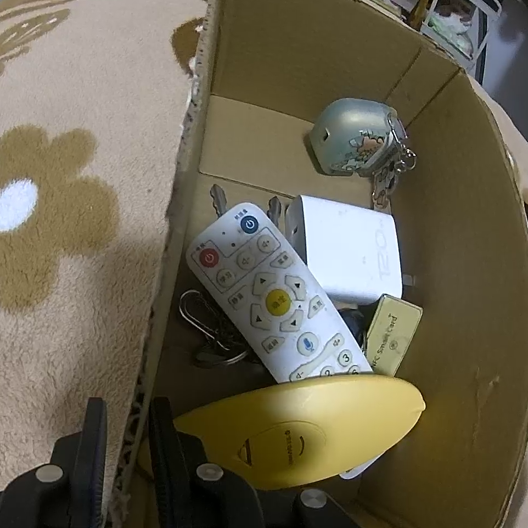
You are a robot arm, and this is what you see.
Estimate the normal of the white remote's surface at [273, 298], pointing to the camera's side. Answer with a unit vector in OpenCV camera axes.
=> [0.17, -0.17, -0.97]
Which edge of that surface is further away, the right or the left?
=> right
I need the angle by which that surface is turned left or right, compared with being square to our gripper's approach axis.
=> left by 15°
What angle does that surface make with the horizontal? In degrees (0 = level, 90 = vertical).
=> 11°
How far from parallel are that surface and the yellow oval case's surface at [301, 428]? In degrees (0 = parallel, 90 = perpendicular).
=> 2°
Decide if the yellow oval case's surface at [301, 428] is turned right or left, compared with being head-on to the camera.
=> right
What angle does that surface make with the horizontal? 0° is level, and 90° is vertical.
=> 13°
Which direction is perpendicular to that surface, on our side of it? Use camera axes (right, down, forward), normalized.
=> [0.16, -0.14, -0.98]
